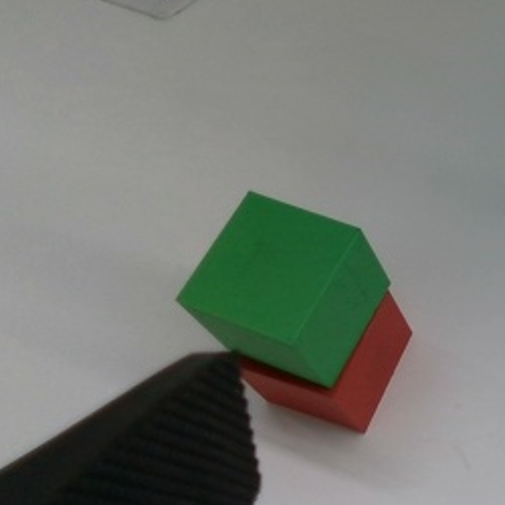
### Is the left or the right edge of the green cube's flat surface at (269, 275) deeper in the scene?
the left edge

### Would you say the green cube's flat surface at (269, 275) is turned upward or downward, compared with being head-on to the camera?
upward

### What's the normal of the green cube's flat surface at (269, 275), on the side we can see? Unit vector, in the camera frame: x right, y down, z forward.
(-0.31, -0.41, -0.86)

